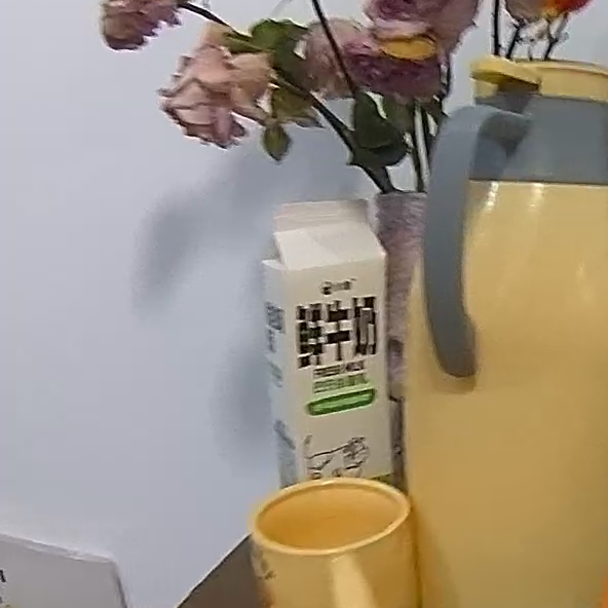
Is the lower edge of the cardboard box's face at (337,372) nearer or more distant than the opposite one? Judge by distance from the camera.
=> More distant.
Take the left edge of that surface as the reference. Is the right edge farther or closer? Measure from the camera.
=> Farther.
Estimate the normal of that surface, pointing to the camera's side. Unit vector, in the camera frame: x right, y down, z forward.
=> x=0.23, y=0.12, z=-0.97
